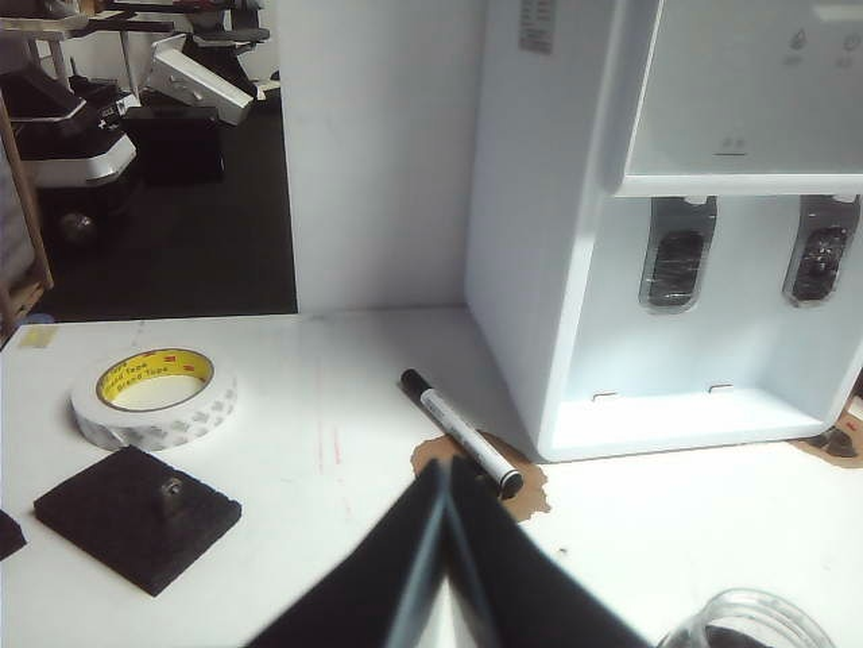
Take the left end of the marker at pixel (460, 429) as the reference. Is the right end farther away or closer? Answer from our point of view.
Closer

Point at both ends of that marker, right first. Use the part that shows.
(520, 488) and (403, 373)

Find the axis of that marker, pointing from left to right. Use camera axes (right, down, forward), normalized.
(0.54, 0.45, -0.71)

